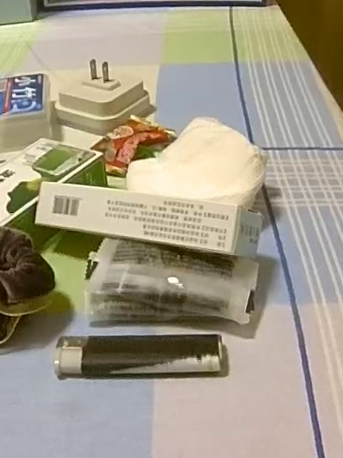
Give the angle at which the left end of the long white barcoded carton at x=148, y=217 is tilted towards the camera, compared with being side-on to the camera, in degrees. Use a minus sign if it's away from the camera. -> -28
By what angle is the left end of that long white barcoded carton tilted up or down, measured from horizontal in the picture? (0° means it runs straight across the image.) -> Up by 10°
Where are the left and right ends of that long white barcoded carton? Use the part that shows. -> x=37, y=199 and x=259, y=237
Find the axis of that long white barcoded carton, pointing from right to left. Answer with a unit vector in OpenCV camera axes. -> (-0.89, -0.16, 0.43)
